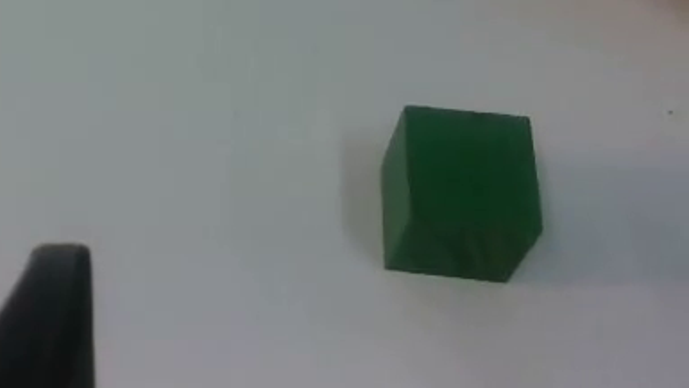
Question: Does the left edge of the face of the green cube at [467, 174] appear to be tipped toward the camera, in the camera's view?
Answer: Yep.

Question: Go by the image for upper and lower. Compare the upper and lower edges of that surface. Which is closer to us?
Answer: Lower.

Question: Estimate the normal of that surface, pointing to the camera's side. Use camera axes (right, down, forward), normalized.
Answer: [0.14, -0.48, -0.87]

